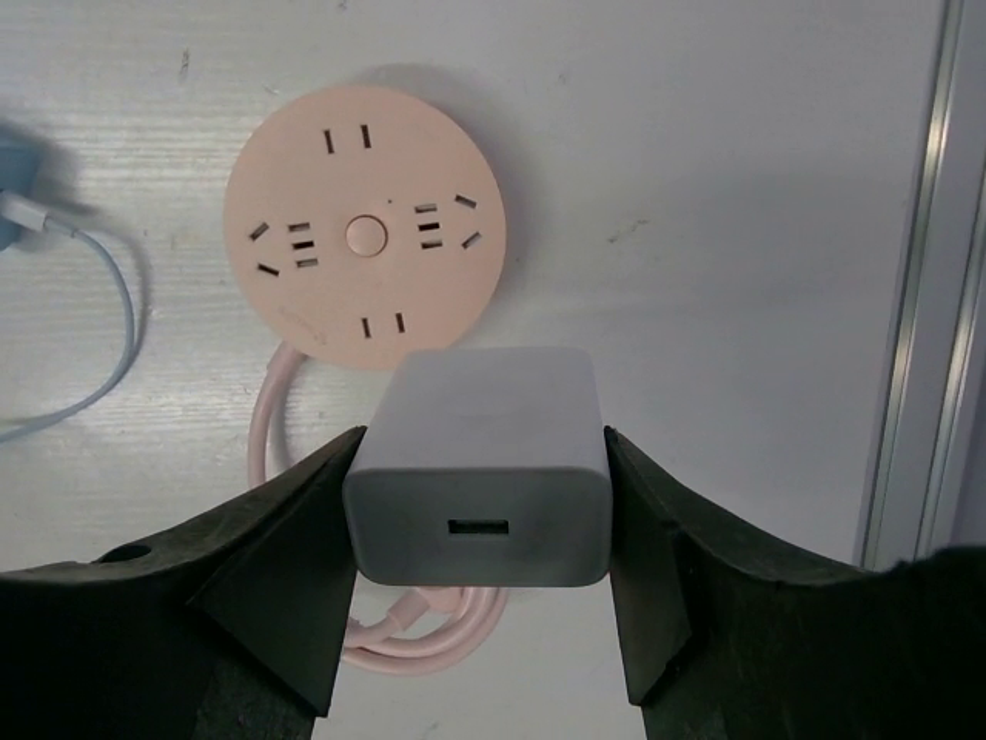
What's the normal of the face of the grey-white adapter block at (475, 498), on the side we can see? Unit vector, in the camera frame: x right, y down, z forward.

[-0.07, 0.41, -0.91]

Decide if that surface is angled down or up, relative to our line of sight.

down

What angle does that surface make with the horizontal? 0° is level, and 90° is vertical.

10 degrees

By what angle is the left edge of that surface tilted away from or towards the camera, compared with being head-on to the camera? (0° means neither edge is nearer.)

away by 7 degrees

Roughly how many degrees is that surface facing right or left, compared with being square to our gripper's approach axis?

left by 2 degrees

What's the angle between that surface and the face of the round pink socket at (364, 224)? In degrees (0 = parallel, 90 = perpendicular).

9 degrees

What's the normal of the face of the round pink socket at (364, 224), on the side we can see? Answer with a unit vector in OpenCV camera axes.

[0.02, 0.29, -0.96]

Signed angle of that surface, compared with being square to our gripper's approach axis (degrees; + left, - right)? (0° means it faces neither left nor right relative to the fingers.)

-4

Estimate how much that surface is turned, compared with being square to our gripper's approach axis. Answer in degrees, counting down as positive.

-33

